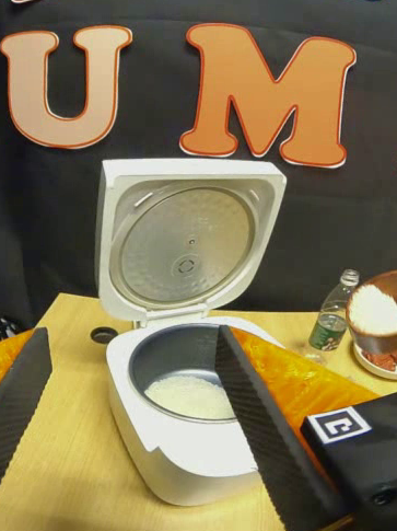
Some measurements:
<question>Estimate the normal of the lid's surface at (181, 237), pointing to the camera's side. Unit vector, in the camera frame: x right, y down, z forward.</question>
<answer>[0.42, 0.59, -0.69]</answer>
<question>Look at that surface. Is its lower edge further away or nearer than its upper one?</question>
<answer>Further away</answer>
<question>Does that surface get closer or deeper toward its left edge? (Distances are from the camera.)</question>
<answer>Closer</answer>
